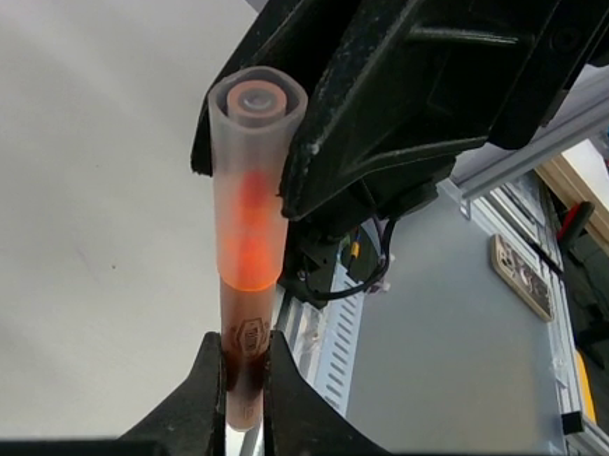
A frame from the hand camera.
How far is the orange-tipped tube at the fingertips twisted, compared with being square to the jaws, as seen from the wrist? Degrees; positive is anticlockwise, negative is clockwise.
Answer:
-2
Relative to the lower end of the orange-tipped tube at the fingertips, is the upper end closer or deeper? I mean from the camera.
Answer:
Closer.
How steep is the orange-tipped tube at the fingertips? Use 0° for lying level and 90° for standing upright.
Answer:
52°.
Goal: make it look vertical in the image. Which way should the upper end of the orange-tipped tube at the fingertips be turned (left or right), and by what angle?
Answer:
Turn it left by 2°.
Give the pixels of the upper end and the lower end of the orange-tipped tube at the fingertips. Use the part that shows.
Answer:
(254, 67) and (242, 430)
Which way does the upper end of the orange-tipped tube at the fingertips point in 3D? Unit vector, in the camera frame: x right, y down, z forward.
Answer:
[0.10, -0.71, -0.70]
